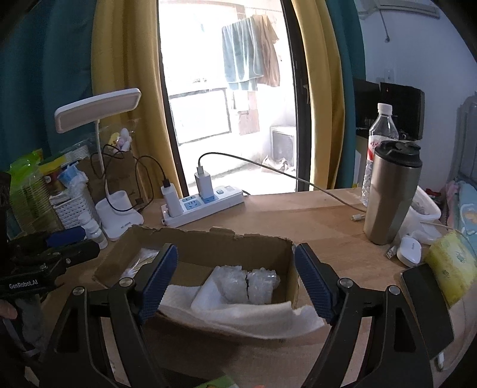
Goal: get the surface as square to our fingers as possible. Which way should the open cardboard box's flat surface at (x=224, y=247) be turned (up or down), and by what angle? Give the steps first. Normal (right, down, forward): [-0.23, 0.38, -0.89]
Fingers: [-0.02, -0.25, 0.97]
Result: turn it 9° up
